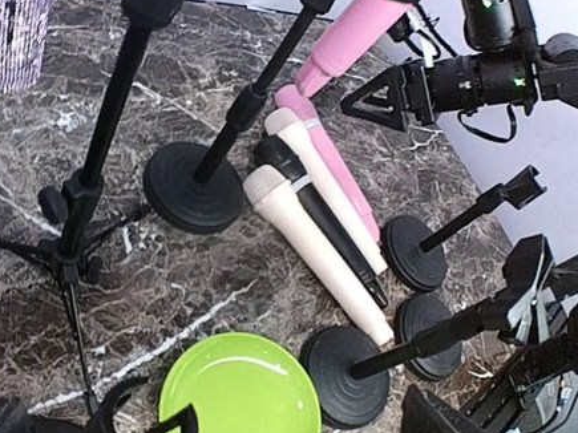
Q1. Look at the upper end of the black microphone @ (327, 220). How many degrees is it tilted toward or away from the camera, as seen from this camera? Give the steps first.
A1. Ends: upper (266, 136); lower (386, 306)
Axis, lower to upper (right, down, forward): [-0.58, -0.81, 0.05]
Result: 0°

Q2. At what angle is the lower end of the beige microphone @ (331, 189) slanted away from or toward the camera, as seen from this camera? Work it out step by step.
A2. Ends: lower (382, 272); upper (277, 109)
Axis, upper to lower (right, down, forward): [0.53, 0.84, -0.12]
Result: 7° toward

